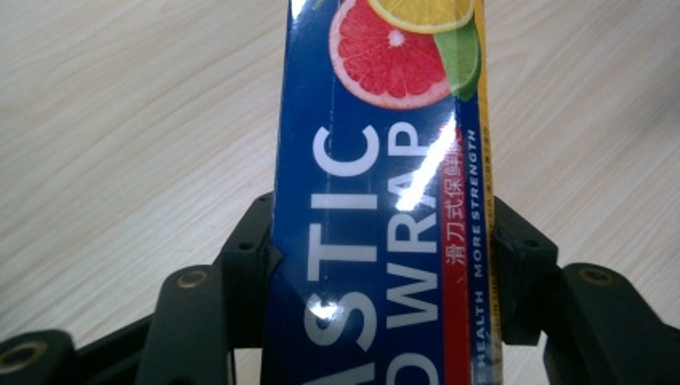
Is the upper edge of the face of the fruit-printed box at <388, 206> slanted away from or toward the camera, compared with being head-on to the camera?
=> Away
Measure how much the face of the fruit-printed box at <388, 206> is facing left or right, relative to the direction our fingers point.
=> Left by 1 degree
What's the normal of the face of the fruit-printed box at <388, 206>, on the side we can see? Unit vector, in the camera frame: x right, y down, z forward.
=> [-0.02, -0.22, -0.98]
